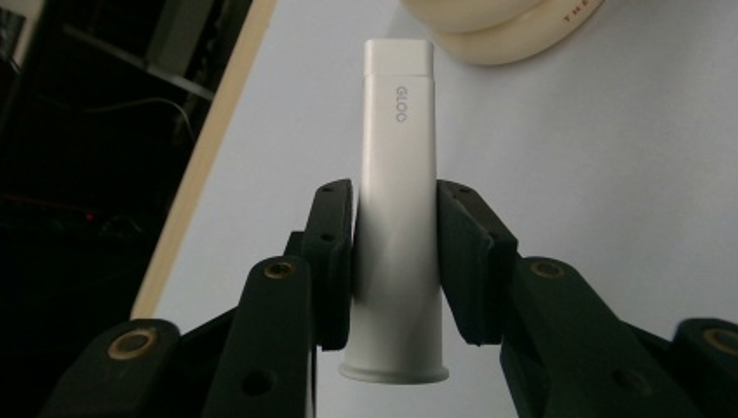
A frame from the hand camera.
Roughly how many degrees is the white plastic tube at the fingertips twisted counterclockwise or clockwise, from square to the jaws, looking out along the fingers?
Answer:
2 deg CW
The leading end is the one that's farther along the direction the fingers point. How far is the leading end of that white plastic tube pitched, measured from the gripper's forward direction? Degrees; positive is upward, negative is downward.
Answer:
63
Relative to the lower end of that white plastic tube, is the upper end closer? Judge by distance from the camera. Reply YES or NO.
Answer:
NO
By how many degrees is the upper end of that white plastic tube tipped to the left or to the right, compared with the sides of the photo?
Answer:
1 deg right
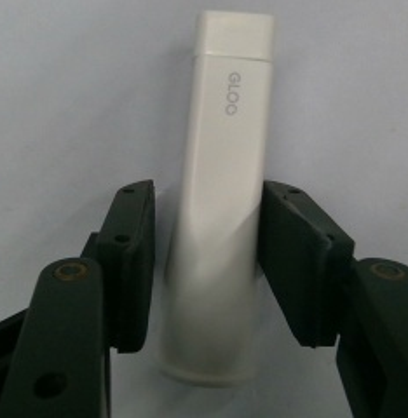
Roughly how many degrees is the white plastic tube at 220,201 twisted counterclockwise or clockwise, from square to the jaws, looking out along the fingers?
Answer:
5 deg CW
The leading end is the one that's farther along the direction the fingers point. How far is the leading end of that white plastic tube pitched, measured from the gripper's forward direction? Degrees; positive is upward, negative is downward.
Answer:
72
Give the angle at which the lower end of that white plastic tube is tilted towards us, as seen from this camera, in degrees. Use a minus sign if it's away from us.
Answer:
2
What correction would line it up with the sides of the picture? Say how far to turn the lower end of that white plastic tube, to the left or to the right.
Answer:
turn it 5 deg right
